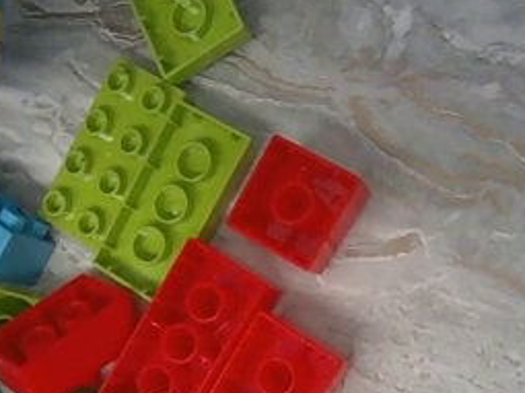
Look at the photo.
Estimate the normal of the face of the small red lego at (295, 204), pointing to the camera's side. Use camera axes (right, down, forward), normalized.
[-0.26, -0.06, -0.96]
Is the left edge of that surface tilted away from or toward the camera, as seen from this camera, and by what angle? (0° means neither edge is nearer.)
Away by 13 degrees
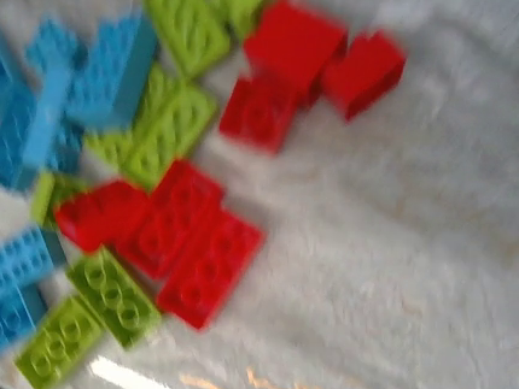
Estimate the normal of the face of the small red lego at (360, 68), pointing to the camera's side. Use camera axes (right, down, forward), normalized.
[-0.15, -0.17, -0.97]
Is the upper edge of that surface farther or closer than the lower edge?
Farther
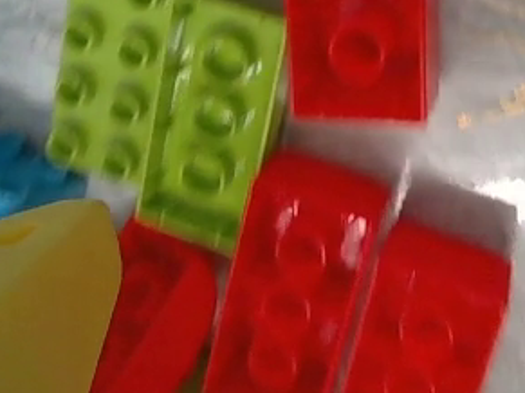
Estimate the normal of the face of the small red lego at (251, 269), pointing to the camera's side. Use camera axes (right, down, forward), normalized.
[-0.35, 0.45, -0.82]
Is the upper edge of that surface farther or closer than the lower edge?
Closer
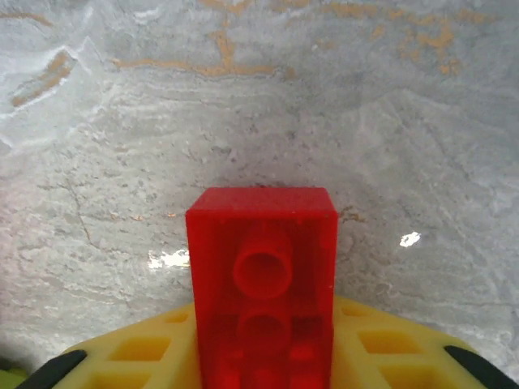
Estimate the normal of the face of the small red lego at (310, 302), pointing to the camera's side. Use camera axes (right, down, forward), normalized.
[-0.03, 0.22, -0.97]
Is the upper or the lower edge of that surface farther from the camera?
Lower
